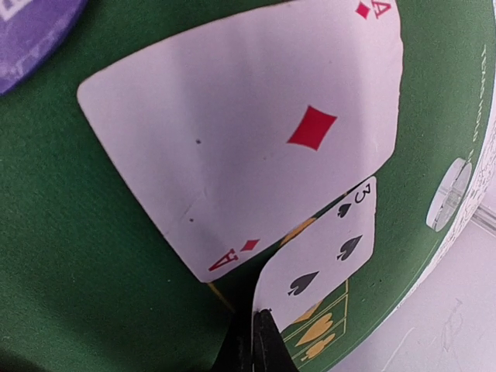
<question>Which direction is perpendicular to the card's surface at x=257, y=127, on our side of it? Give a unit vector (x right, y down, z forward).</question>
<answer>(0.48, 0.44, -0.76)</answer>
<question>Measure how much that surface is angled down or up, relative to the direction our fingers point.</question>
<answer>Down by 5 degrees</answer>
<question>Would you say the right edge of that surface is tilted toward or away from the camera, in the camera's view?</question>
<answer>Away from the camera</answer>
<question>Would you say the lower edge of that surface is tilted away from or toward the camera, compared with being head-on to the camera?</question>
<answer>Away from the camera</answer>
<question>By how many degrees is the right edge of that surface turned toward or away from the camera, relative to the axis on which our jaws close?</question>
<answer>Away from the camera by 29 degrees</answer>
